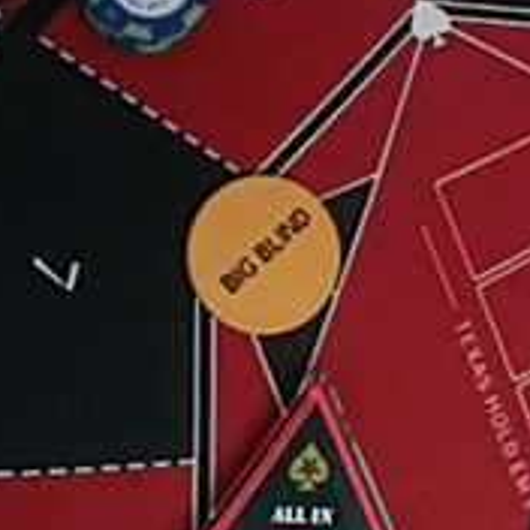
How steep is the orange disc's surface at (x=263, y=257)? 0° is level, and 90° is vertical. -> 0 degrees
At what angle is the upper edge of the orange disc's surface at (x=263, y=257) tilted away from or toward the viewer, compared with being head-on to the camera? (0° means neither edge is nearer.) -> 6 degrees away from the viewer
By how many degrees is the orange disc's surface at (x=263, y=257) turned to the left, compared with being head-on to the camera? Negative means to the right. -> -18
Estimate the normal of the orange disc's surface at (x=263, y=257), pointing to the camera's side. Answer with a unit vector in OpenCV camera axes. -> (0.31, -0.10, -0.94)
